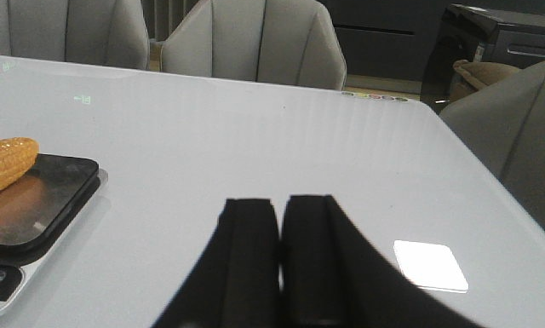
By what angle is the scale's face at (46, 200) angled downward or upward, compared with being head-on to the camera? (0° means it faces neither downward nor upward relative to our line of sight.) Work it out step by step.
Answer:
Normal (right, down, forward): [0.10, -0.87, -0.48]
Result: 57 degrees upward
